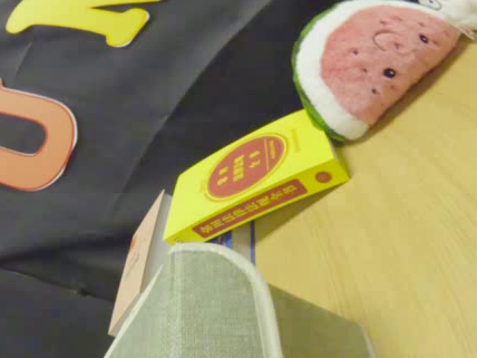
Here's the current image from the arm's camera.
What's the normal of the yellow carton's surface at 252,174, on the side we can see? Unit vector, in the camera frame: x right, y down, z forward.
(-0.60, -0.63, -0.49)
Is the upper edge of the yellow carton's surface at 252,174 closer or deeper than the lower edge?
deeper
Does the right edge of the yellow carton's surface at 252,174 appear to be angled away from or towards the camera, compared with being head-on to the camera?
towards
